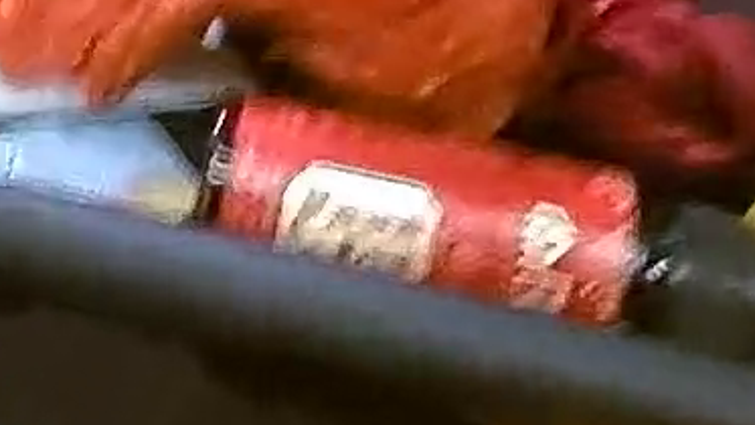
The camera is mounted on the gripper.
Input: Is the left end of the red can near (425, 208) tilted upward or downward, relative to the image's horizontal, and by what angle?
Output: 14 degrees upward
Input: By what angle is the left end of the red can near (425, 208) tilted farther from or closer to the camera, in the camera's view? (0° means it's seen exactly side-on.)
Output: 6 degrees closer to the camera
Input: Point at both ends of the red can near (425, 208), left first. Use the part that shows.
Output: (210, 155) and (639, 264)
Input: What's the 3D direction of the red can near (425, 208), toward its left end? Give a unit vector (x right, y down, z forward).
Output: (-0.97, -0.24, -0.06)
